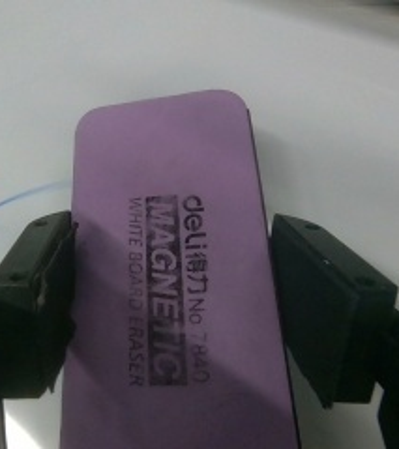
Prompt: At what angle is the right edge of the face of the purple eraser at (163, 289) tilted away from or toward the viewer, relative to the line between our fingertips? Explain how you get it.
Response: Normal (right, down, forward): x=-0.04, y=-0.34, z=-0.94
Line between the fingertips: x=0.98, y=0.01, z=0.17
Result: 12° toward.

